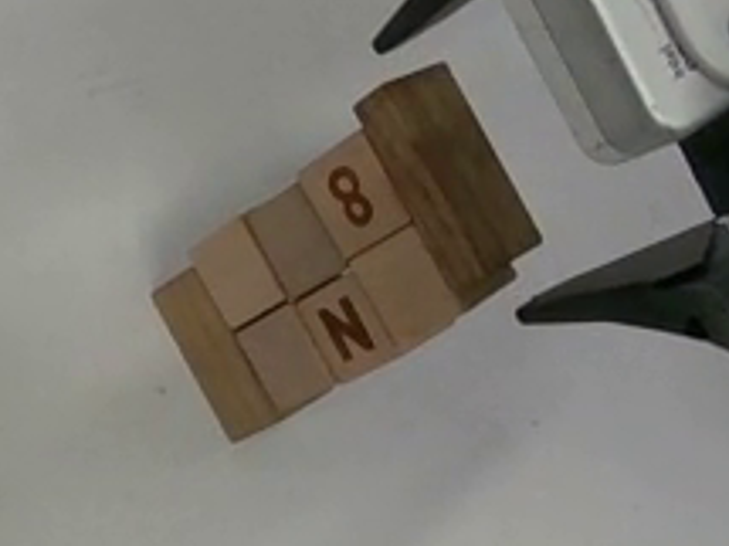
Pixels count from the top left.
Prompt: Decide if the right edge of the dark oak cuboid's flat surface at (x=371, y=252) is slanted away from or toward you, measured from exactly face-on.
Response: Toward

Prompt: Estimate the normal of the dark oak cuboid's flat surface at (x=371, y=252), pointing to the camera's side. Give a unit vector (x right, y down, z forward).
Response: (-0.58, 0.35, -0.74)

